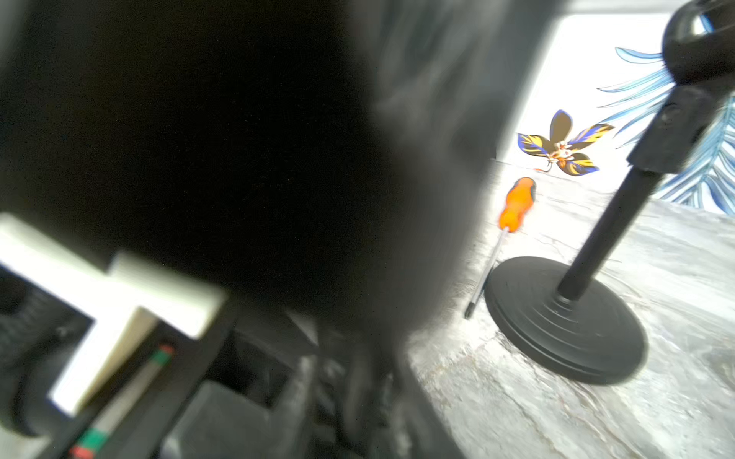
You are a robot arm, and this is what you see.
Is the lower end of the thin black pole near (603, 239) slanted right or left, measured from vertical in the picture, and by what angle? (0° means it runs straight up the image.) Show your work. Ends: lower (564, 297); upper (648, 170)
Result: Left by 33 deg
